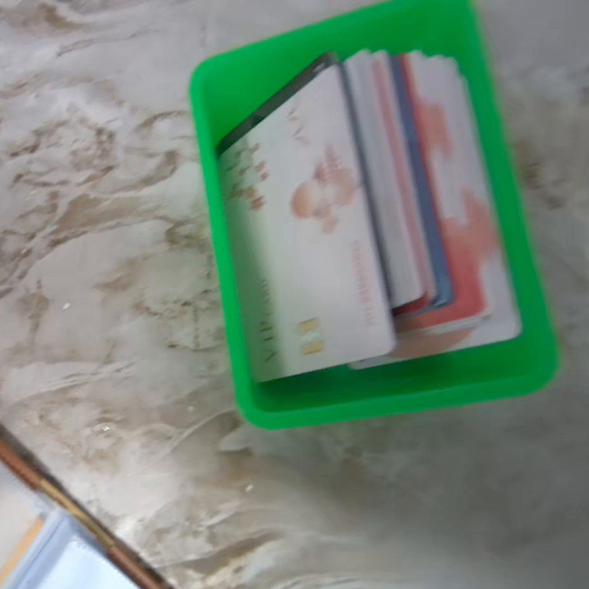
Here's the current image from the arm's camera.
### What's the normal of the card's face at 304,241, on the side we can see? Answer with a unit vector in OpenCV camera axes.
(-0.50, -0.12, -0.86)

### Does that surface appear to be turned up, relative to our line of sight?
Yes.

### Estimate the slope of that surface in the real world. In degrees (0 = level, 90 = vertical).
38°.

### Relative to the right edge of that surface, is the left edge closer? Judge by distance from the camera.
No.

